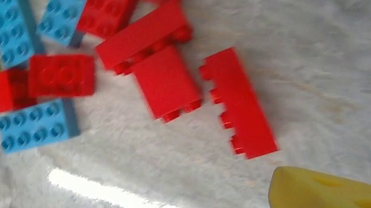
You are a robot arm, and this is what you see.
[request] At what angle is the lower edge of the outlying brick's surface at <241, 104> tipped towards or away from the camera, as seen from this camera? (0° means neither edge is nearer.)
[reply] away by 3°
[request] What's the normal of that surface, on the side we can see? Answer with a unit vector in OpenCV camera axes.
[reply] x=-0.18, y=0.06, z=-0.98
